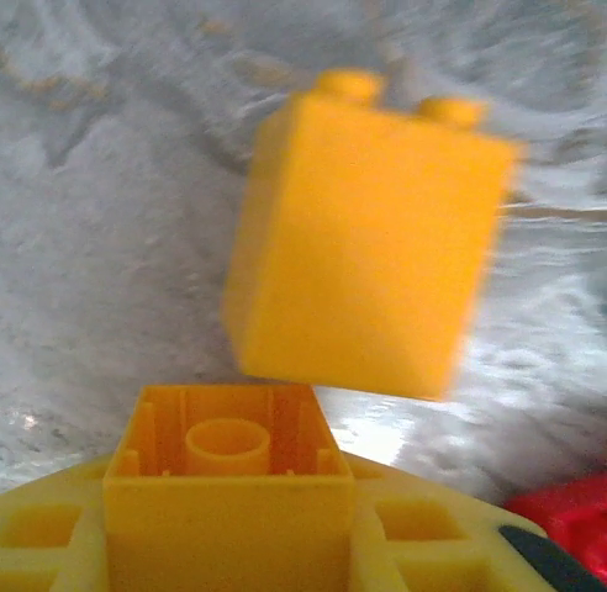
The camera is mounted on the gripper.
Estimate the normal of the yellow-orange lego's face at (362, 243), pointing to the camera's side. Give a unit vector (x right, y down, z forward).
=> (0.23, 0.21, -0.95)
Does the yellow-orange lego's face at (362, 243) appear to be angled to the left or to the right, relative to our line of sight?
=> Right
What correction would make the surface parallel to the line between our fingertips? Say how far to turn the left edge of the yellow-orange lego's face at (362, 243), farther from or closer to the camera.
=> Turn it 4° farther from the camera
